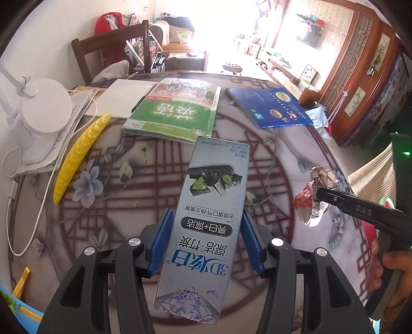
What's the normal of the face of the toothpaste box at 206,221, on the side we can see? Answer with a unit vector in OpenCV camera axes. [-0.02, -0.44, -0.90]
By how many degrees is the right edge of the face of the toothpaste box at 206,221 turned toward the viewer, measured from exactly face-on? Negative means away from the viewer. 1
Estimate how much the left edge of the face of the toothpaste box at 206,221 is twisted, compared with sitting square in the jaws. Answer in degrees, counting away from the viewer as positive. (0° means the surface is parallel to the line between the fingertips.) 2
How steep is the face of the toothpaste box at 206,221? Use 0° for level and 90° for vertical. 12°
